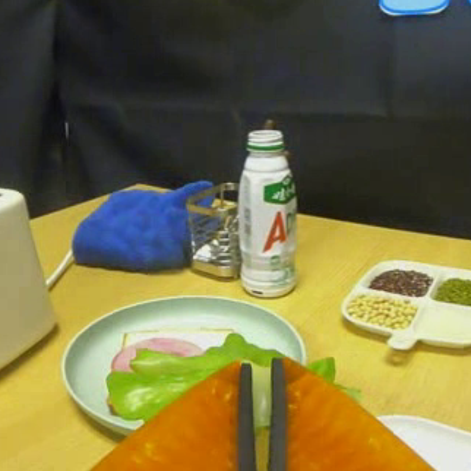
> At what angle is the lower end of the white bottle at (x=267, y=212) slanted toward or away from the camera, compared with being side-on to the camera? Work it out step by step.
Ends: lower (x=267, y=297); upper (x=266, y=127)
Axis, upper to lower (right, down, forward): (0.03, 0.94, 0.34)
Result: 18 deg away from the camera.
